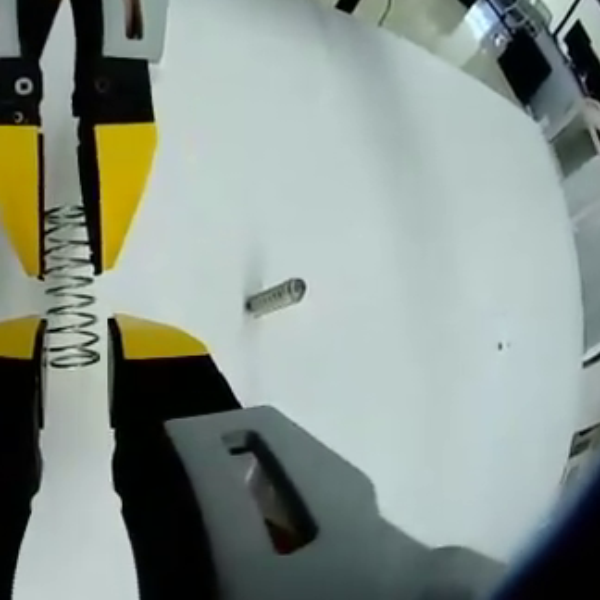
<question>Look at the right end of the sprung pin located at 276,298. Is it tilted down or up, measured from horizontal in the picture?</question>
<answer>Up</answer>
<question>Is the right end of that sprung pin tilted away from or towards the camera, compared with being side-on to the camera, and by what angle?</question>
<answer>Towards by 54 degrees</answer>
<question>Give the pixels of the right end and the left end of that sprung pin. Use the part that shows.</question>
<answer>306,285 and 245,309</answer>
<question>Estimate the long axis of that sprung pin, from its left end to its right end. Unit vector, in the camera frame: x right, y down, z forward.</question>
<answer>x=0.60, y=-0.20, z=-0.77</answer>
